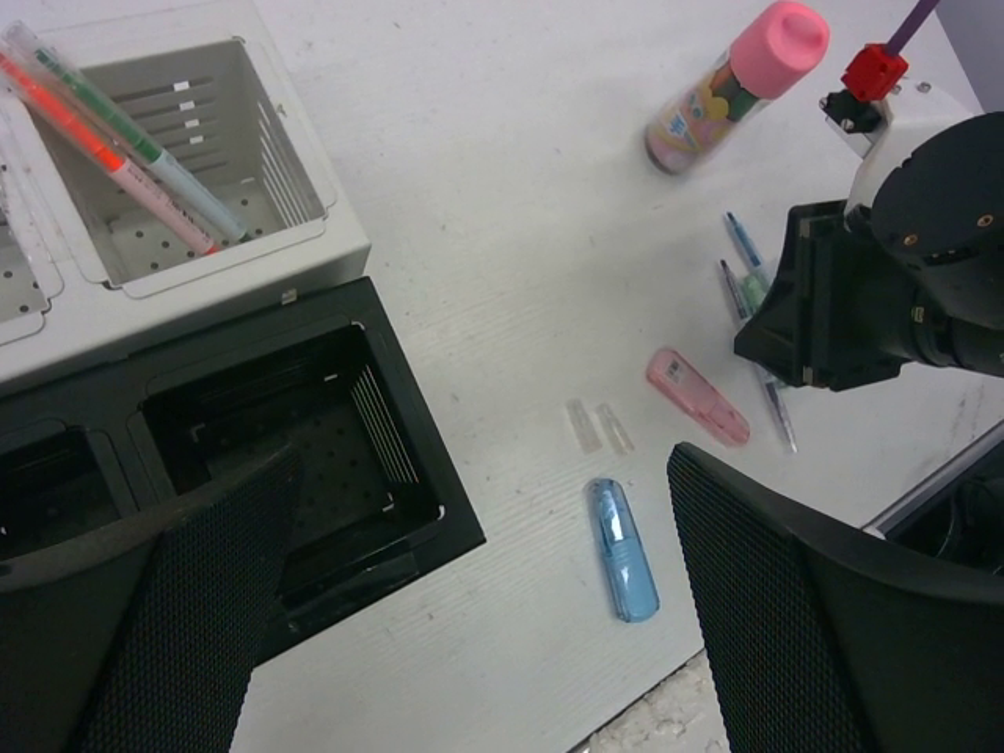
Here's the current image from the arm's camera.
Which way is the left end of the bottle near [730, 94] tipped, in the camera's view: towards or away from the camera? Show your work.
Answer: Ends: left [652, 160]; right [821, 16]
Axis, right to left (right, down, forward): x=-0.36, y=0.17, z=0.92
Result: away
